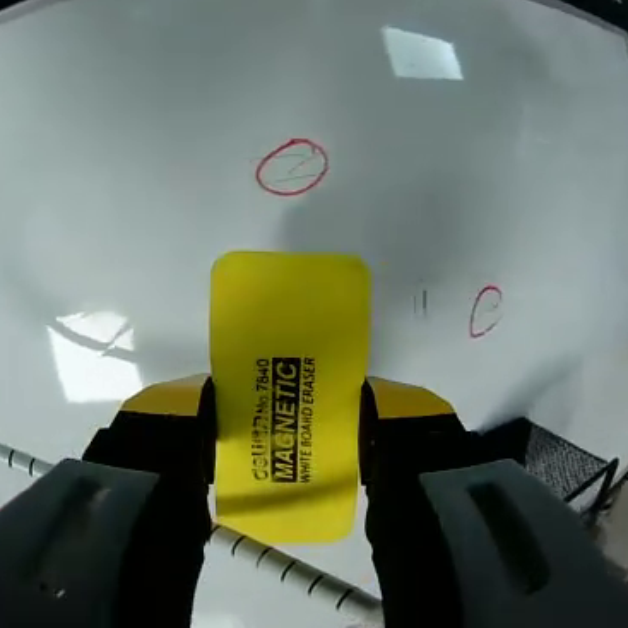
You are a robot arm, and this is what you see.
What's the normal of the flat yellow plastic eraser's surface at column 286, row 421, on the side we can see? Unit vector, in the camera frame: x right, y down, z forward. (0.14, 0.12, -0.98)
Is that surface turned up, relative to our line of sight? No
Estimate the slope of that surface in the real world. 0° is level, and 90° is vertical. 5 degrees
